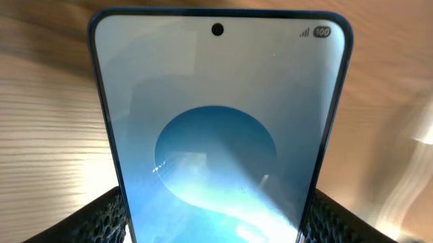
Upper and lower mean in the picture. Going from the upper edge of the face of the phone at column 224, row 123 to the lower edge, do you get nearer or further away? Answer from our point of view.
Further away
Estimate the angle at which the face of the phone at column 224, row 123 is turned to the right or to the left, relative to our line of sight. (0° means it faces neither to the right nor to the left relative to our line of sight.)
0°
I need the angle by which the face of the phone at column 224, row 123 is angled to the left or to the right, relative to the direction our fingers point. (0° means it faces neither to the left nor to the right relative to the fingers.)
1° left
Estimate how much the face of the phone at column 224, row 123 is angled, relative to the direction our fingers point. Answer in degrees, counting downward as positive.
-3
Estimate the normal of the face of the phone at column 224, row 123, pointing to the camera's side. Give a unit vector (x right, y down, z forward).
[-0.03, 0.40, -0.92]
